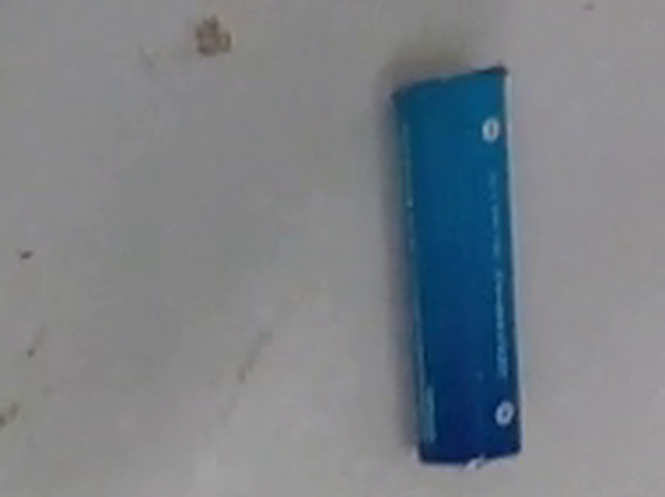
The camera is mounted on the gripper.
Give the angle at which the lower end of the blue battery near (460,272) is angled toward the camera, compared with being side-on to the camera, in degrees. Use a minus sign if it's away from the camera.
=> -5
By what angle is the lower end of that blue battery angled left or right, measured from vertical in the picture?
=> 4° right.
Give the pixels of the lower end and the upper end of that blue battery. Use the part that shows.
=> (472,463) and (447,72)
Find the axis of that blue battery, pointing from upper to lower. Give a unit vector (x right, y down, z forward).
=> (0.14, 0.99, 0.06)
